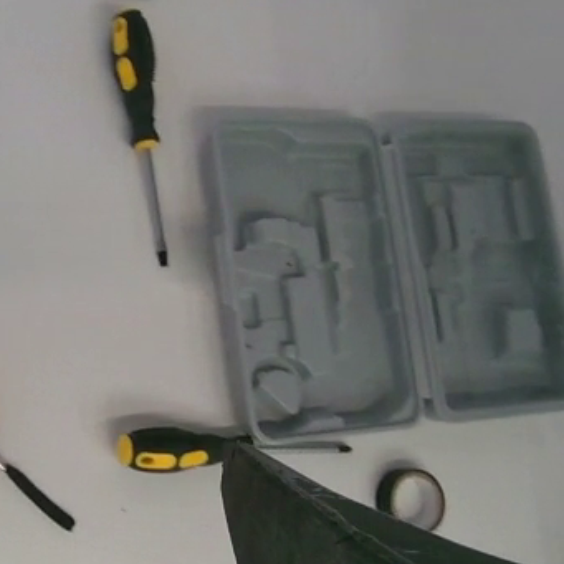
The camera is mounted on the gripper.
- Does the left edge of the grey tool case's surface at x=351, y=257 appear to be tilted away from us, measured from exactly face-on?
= nope
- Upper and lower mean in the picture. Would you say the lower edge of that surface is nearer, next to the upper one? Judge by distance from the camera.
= yep
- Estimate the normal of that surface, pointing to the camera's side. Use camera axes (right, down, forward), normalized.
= x=0.54, y=-0.21, z=-0.81
